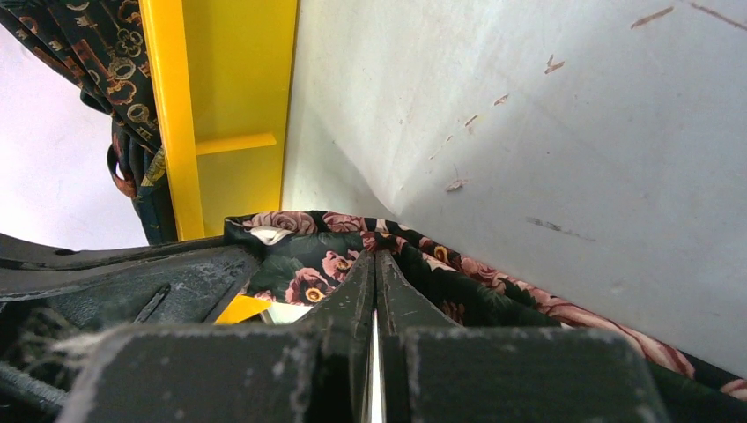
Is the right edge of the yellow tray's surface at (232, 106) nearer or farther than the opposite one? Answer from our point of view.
farther
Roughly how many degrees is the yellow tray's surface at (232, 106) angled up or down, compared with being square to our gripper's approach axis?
down by 4 degrees
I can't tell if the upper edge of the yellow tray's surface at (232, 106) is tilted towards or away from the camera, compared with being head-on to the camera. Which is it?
towards the camera
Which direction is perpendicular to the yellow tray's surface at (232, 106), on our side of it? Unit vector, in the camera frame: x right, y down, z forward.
(0.68, 0.59, -0.44)
